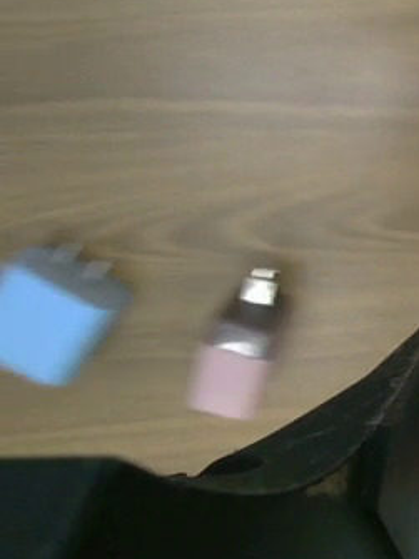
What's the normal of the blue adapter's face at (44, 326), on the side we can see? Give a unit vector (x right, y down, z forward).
(-0.27, 0.30, -0.92)
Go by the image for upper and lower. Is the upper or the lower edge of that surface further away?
The lower edge.
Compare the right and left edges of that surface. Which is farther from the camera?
The left edge.
